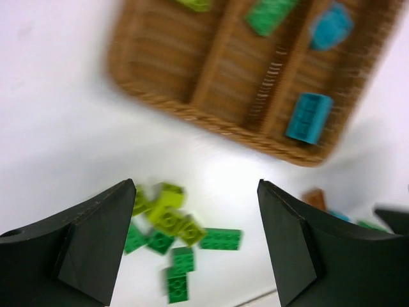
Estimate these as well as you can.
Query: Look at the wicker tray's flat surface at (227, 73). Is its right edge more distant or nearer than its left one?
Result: more distant
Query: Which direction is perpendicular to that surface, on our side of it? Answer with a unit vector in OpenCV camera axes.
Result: x=0.20, y=0.24, z=-0.95
